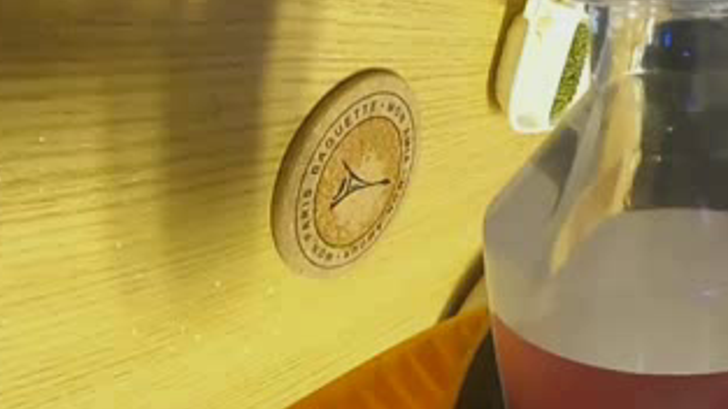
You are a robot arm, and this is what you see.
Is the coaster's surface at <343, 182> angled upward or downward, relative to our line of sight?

downward

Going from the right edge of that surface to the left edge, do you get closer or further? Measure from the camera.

closer

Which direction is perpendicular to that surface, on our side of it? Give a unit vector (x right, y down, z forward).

[0.81, 0.30, -0.50]

